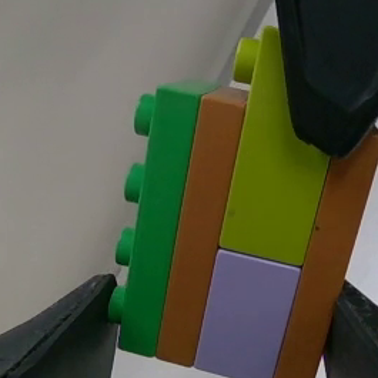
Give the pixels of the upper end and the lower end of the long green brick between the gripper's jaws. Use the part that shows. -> column 176, row 77 and column 133, row 354
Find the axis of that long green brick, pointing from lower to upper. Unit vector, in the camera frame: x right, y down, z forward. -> x=0.16, y=-0.95, z=-0.27
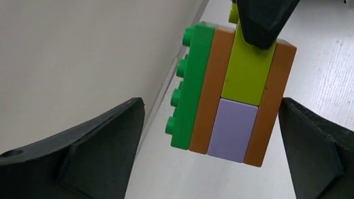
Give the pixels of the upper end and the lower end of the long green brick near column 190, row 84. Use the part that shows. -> column 203, row 23 and column 177, row 148
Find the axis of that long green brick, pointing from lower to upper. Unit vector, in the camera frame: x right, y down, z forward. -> x=0.18, y=-0.93, z=-0.32
